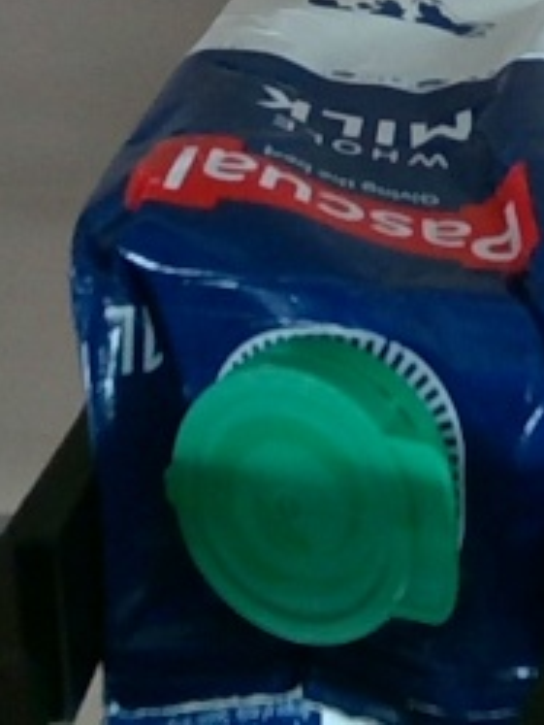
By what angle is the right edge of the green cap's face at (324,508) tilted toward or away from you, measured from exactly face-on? toward by 14°
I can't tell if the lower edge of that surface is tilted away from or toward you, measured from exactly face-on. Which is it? away
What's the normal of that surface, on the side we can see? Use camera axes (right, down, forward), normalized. x=-0.26, y=0.38, z=-0.89
